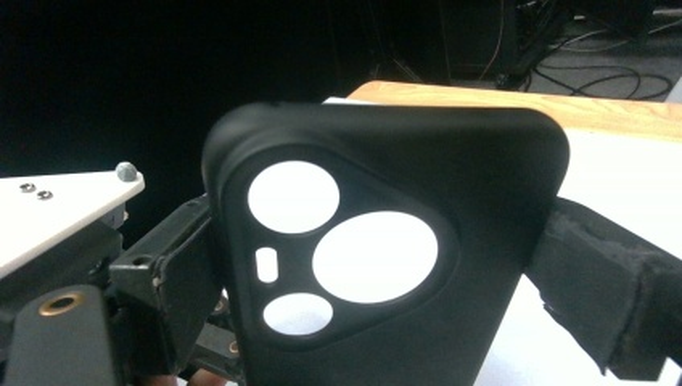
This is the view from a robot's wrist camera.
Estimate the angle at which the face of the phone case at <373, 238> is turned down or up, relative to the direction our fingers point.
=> 7° down.
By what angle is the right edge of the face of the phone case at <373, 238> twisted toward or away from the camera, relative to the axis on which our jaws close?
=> 7° away.
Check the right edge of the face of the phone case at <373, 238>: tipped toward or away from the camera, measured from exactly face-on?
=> Away.
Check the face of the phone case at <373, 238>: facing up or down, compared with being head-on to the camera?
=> Down.
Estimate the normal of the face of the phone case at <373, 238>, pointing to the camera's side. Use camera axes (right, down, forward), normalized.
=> [0.13, 0.42, -0.90]
